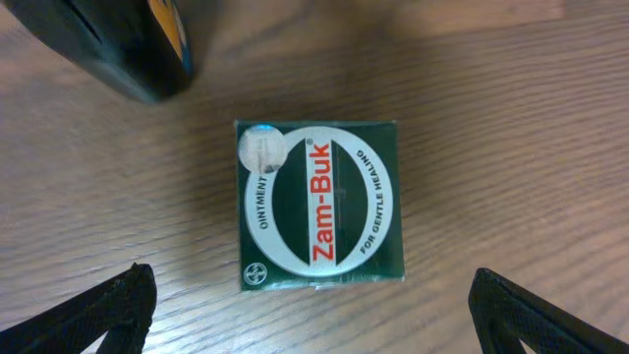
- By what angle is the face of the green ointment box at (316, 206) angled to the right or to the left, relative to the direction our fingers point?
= Right by 8 degrees.
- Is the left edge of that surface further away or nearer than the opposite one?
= Nearer.
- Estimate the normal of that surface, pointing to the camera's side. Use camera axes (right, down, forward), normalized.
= x=0.13, y=-0.05, z=-0.99
